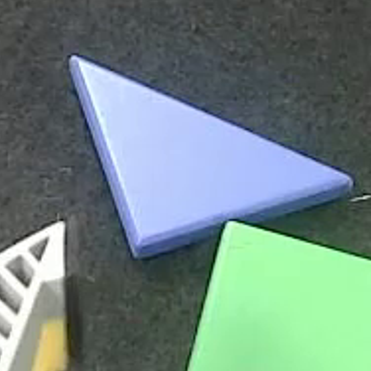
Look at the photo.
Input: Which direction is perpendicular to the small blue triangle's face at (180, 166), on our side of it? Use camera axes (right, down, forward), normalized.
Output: [0.07, -0.38, -0.92]
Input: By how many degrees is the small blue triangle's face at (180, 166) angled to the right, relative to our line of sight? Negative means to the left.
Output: 4
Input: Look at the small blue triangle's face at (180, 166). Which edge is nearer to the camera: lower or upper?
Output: Lower
